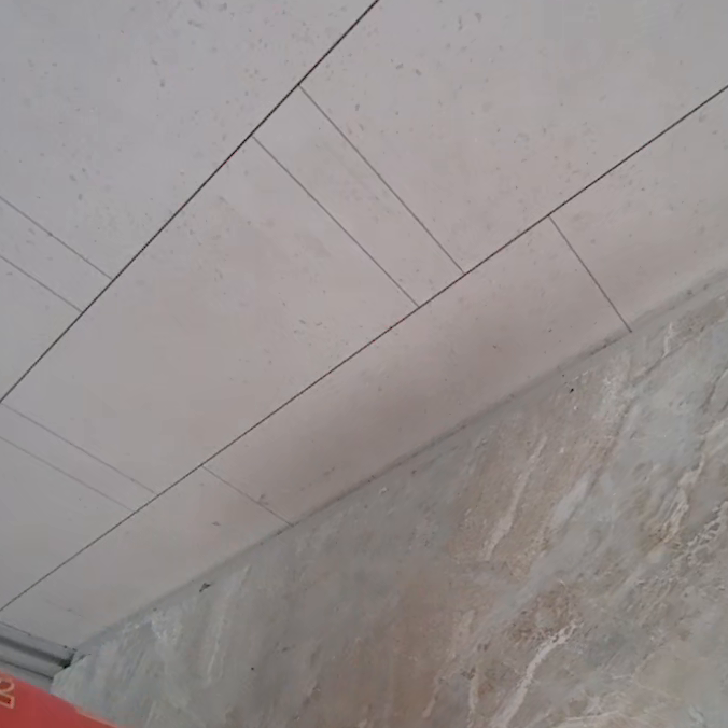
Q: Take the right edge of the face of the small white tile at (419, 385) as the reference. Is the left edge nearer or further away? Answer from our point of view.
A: further away
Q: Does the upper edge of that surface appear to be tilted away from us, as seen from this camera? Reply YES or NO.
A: NO
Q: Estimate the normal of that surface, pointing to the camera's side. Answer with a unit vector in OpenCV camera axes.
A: [-0.19, 0.65, -0.73]
